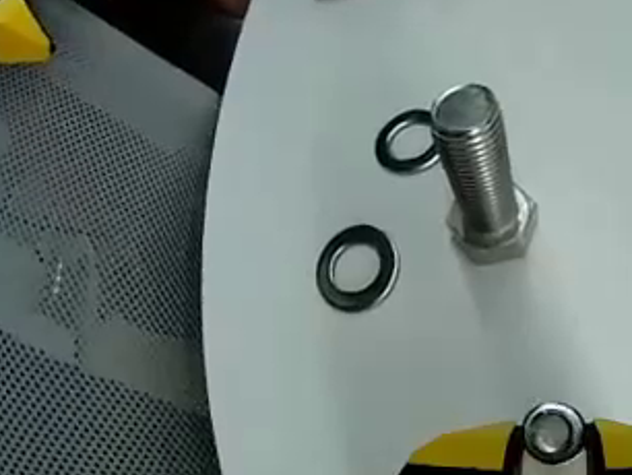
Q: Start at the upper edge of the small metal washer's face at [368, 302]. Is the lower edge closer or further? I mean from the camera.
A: closer
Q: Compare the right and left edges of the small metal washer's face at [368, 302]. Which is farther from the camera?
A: the left edge
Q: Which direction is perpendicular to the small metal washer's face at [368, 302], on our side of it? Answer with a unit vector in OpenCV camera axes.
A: (-0.49, -0.45, -0.75)
